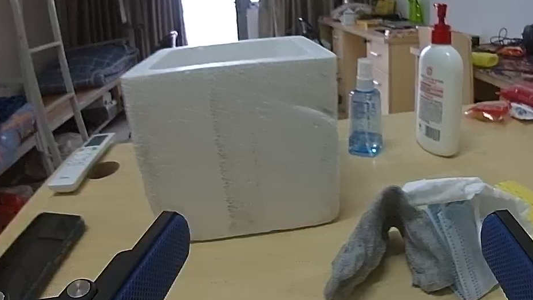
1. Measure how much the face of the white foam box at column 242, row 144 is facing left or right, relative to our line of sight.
2° right
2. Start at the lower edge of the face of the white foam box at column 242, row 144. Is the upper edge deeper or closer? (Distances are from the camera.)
closer
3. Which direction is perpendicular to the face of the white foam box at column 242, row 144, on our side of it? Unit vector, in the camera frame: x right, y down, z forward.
[0.09, 0.41, -0.91]
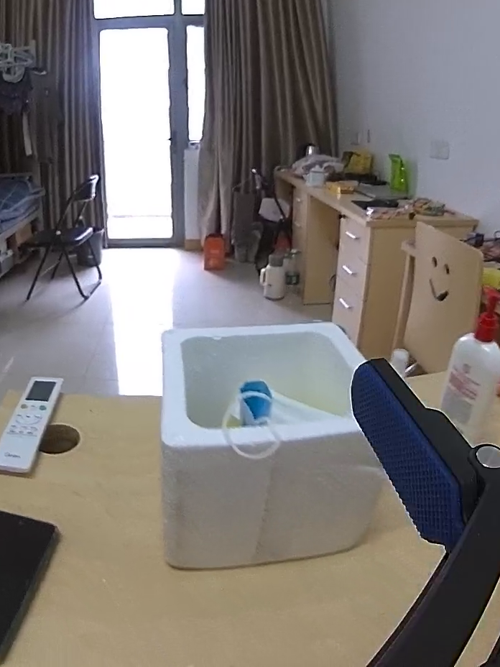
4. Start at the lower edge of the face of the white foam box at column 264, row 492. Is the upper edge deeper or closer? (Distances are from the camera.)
closer
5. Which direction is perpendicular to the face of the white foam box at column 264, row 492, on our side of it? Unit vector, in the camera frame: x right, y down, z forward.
[0.18, 0.46, -0.87]
